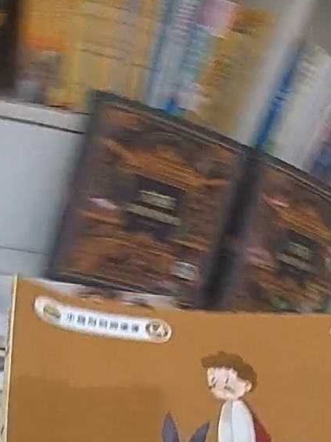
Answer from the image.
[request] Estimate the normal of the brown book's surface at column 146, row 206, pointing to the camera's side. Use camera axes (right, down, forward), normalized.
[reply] [0.35, 0.13, -0.93]
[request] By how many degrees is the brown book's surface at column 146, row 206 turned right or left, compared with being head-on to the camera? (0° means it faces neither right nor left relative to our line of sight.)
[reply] 19 degrees right
